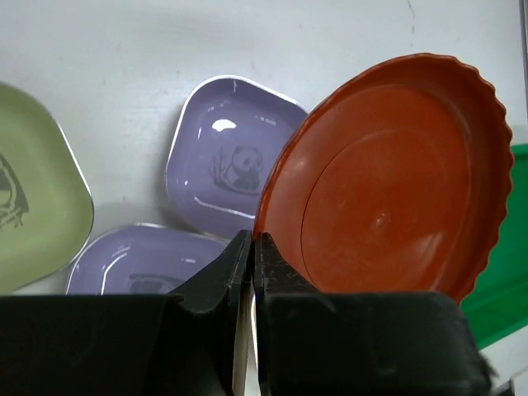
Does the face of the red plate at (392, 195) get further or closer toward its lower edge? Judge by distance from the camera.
Further

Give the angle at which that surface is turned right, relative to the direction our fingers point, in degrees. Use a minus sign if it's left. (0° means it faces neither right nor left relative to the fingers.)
24

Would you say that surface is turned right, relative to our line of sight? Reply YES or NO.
YES

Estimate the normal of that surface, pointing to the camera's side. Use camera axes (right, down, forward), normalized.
[0.34, 0.26, -0.91]

